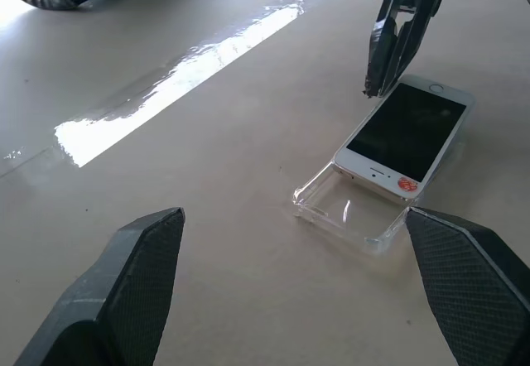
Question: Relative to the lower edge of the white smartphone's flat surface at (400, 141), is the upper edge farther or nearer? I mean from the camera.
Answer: Farther.

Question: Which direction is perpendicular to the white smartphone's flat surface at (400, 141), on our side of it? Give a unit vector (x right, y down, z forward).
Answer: [-0.05, -0.59, -0.81]

